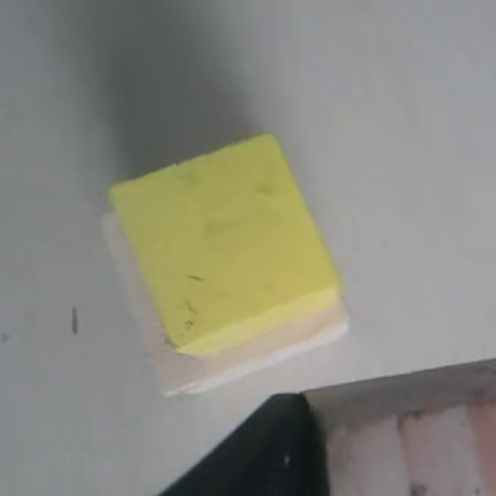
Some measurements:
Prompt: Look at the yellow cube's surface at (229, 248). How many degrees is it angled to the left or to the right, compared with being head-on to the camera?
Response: left by 9°

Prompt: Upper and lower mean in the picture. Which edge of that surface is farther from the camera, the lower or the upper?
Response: upper

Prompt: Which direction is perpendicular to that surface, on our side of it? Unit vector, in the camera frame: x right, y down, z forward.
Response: x=-0.13, y=-0.20, z=-0.97

